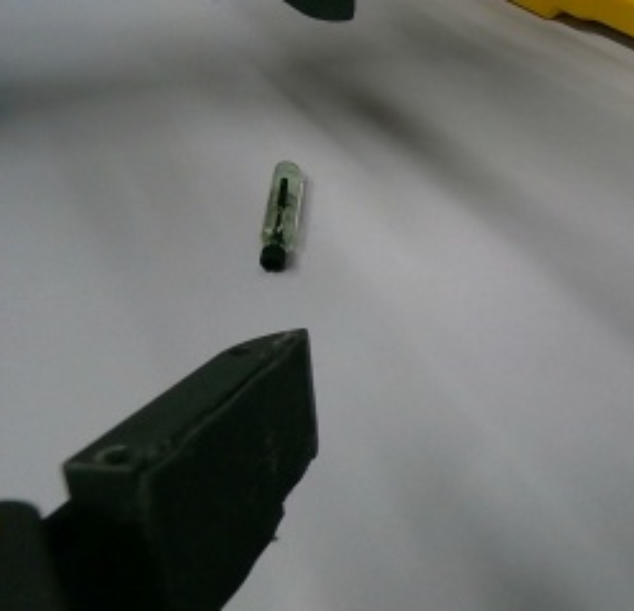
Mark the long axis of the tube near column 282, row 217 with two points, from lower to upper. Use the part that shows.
column 272, row 271 and column 292, row 162

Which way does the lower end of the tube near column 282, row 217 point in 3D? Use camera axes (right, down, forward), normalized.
(-0.08, 0.78, -0.62)

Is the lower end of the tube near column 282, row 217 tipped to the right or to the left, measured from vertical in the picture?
left

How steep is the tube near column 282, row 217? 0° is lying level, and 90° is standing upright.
1°

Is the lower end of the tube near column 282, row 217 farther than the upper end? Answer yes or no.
no

